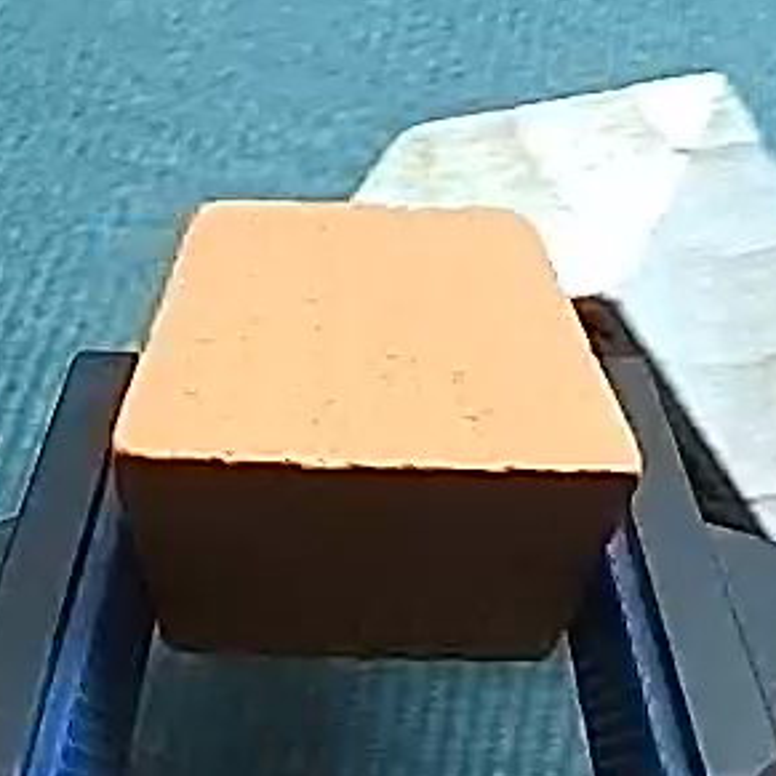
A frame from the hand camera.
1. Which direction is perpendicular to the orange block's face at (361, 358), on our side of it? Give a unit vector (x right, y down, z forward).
[0.03, -0.87, -0.50]
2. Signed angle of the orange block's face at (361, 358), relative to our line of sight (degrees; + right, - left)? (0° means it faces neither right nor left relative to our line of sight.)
2
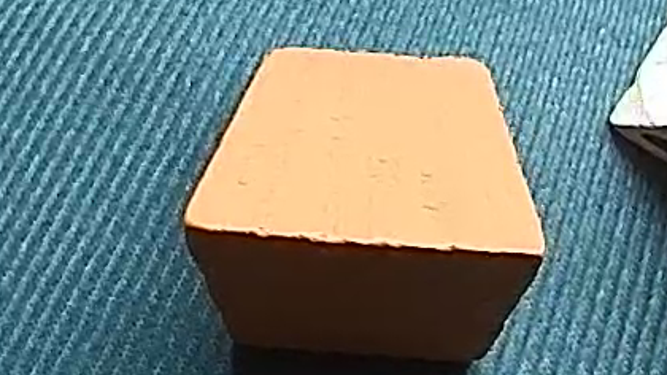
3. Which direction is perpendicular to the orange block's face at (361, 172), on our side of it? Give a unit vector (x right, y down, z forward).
[0.01, -0.72, -0.70]
